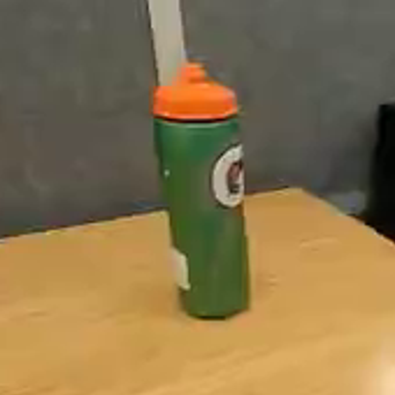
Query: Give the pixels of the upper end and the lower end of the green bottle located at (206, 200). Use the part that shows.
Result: (193, 63) and (217, 317)
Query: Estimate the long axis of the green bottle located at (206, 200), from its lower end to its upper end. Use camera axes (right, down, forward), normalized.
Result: (-0.06, -0.95, -0.29)
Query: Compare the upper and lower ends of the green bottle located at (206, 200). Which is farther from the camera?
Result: The lower end.
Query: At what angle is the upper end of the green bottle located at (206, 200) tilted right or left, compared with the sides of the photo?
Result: Left by 5 degrees.
